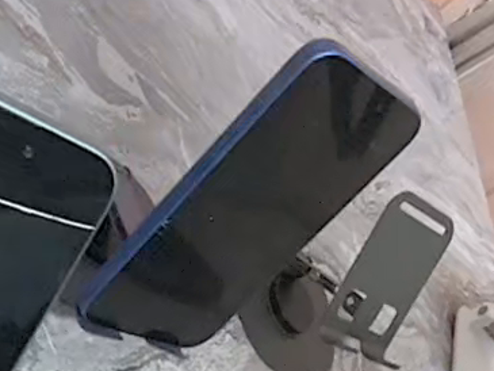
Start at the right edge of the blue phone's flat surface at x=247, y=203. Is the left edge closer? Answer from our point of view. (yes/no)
Yes.
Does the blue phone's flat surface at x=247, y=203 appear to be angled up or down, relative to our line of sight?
Down.
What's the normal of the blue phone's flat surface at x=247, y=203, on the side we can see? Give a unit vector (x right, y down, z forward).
x=0.34, y=0.71, z=-0.62
